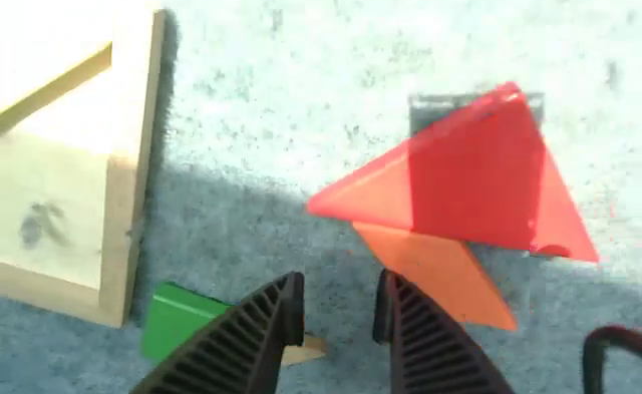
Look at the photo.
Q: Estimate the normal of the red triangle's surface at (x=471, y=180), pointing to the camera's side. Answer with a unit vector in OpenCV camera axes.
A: [-0.14, 0.51, -0.85]
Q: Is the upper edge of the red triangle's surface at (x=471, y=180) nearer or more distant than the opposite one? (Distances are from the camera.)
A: Nearer
